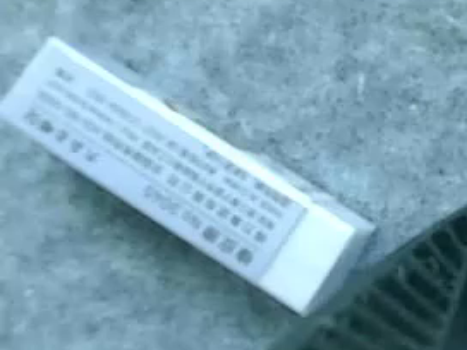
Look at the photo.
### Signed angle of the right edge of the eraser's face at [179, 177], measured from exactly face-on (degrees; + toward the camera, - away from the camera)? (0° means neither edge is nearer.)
26

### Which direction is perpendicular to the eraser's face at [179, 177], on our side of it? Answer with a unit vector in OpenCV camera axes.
(-0.38, -0.04, -0.92)

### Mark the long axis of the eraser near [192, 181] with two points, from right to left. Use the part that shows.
[346, 277] and [18, 71]

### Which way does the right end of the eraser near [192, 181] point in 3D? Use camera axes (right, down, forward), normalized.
(0.77, 0.53, -0.34)

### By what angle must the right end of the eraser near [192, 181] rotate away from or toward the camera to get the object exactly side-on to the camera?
turn it 23° away from the camera

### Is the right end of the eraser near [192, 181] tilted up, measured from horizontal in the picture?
no

